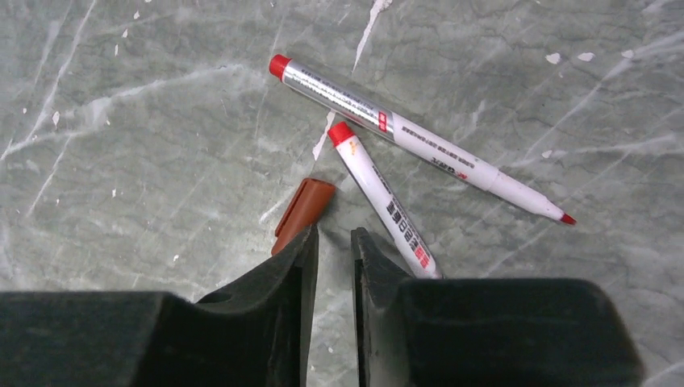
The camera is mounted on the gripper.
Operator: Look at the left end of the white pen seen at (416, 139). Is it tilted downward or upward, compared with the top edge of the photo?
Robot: Up
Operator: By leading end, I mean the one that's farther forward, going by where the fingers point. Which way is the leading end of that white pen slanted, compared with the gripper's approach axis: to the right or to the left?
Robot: Left
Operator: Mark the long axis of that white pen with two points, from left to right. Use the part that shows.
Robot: (270, 63) and (574, 223)
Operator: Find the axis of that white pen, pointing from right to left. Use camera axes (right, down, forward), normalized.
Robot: (-0.87, -0.48, 0.10)
